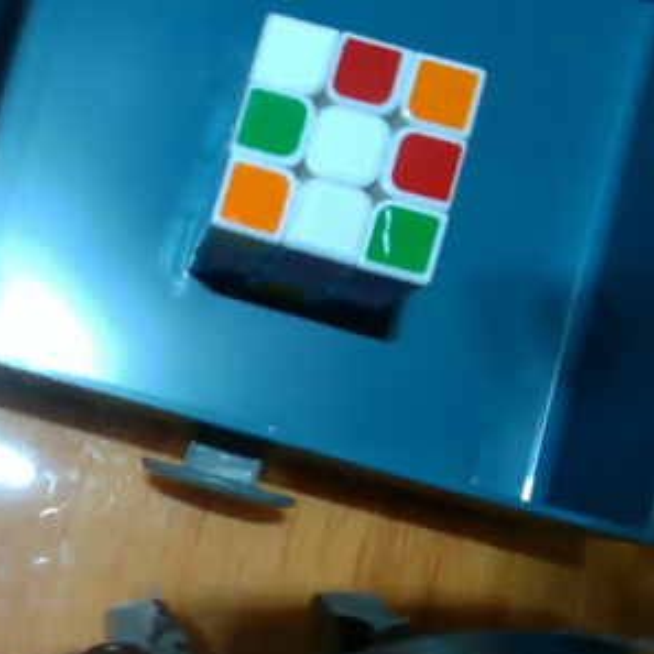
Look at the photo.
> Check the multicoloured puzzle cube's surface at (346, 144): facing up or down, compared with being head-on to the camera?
up
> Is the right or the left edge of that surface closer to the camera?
the left edge
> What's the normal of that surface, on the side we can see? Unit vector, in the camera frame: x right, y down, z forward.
[0.22, -0.14, -0.97]
